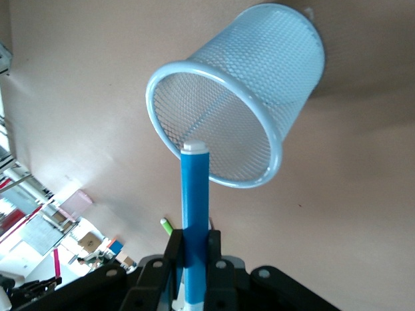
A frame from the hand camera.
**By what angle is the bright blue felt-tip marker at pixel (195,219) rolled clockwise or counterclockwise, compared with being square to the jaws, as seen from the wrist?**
2 deg clockwise

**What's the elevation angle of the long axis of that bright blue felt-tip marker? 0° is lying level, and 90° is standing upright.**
32 deg

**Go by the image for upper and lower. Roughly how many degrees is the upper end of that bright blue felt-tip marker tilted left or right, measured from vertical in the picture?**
0 deg

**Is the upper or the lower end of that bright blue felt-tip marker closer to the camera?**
upper

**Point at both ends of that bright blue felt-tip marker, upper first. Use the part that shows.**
(196,140) and (195,310)

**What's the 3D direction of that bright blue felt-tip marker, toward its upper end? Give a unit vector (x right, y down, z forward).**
[0.01, -0.97, -0.23]

